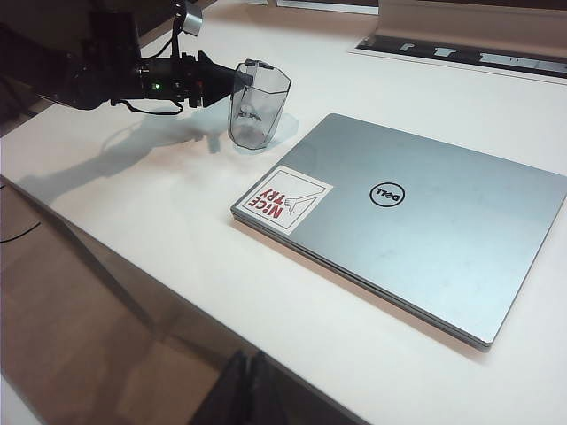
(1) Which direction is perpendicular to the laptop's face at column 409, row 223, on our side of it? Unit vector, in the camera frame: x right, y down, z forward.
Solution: x=-0.20, y=-0.66, z=-0.72
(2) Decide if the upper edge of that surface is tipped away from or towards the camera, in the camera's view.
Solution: away
